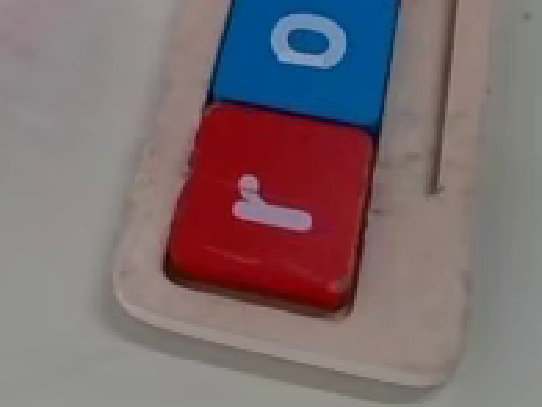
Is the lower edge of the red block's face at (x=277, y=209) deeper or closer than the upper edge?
closer

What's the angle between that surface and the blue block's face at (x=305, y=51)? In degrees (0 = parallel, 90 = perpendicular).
2 degrees

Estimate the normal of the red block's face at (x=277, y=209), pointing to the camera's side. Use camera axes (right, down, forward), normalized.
[0.05, -0.39, -0.92]

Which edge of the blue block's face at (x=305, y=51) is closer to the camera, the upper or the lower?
the lower edge

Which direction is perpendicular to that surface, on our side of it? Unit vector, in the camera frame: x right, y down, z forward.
[0.05, -0.41, -0.91]

